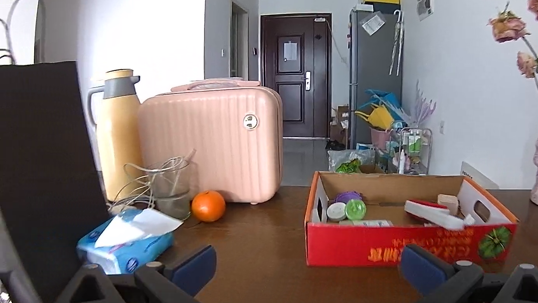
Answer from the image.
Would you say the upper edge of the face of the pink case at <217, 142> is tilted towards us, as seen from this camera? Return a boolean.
True
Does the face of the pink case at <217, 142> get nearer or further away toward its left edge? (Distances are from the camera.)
Further away.
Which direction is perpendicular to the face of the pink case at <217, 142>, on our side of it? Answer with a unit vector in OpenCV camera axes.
[-0.13, 0.27, -0.95]
